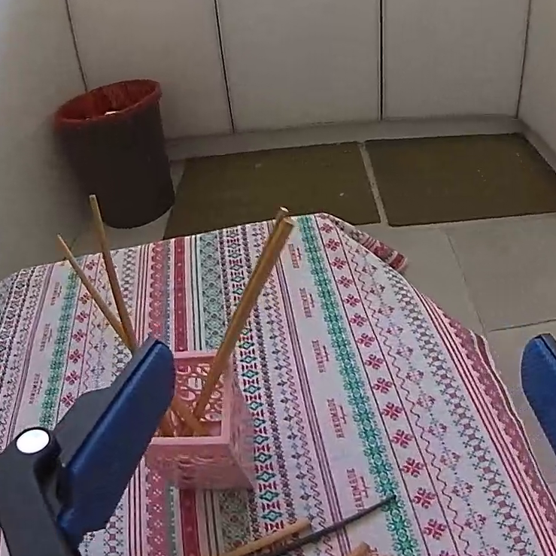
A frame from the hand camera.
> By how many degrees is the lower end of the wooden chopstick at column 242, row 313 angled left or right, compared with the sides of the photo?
Left by 25°
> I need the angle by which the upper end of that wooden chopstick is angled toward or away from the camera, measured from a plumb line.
Away by 6°
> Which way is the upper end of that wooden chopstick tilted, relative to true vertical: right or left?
Right
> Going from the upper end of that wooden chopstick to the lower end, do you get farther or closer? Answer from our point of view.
Farther
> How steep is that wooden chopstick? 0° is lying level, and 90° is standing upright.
55°
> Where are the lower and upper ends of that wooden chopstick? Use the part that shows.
column 196, row 416 and column 290, row 211
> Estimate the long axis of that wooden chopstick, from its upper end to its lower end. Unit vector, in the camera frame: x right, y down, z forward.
x=-0.40, y=0.81, z=0.43
